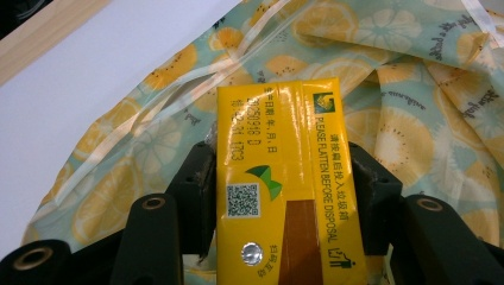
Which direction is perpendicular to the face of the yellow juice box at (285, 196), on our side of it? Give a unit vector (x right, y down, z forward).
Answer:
[-0.04, -0.30, -0.95]
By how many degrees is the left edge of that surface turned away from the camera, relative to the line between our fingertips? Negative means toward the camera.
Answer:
2
